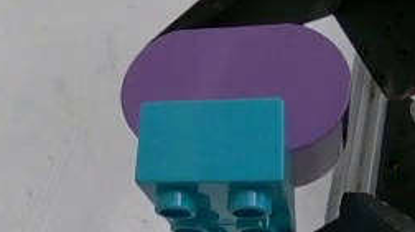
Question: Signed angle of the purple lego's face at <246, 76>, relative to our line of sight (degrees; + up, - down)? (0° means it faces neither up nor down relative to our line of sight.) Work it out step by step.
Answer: Normal (right, down, forward): (-0.15, -0.41, -0.90)
Result: 28

